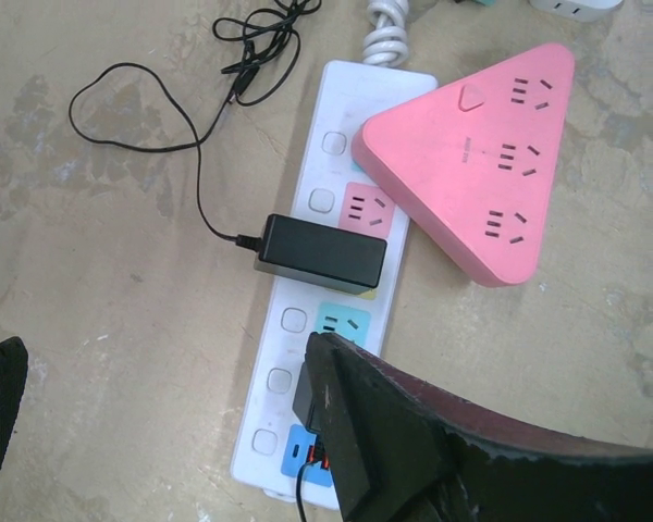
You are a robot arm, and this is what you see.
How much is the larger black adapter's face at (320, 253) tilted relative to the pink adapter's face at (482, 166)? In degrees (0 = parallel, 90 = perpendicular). 2 degrees
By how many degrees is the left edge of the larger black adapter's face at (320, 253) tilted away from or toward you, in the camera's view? toward by 8 degrees
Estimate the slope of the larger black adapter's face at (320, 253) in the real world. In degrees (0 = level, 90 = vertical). 1 degree
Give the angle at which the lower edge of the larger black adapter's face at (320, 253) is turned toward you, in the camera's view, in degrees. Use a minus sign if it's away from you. 7
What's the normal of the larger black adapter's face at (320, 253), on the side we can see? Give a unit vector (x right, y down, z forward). (0.14, -0.11, -0.98)
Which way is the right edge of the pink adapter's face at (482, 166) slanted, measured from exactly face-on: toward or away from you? away
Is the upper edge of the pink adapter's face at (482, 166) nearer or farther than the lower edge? farther
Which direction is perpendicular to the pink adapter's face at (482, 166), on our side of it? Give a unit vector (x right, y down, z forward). (0.16, -0.08, -0.98)
